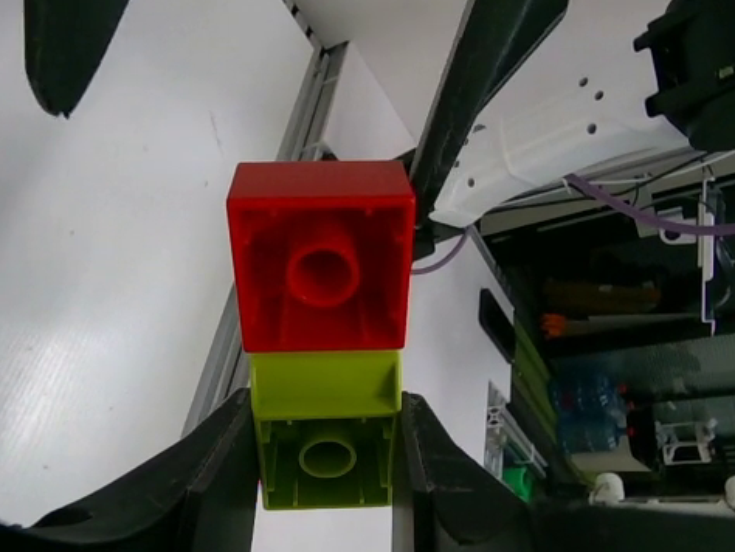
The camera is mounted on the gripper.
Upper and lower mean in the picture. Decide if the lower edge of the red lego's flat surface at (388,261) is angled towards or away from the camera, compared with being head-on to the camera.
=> Away.
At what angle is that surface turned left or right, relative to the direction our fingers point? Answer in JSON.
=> {"direction": "right", "degrees": 1}
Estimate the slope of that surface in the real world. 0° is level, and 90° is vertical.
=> 68°.
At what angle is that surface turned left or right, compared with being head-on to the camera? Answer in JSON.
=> {"direction": "right", "degrees": 5}
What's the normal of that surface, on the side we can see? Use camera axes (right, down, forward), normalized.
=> x=0.05, y=0.46, z=-0.88
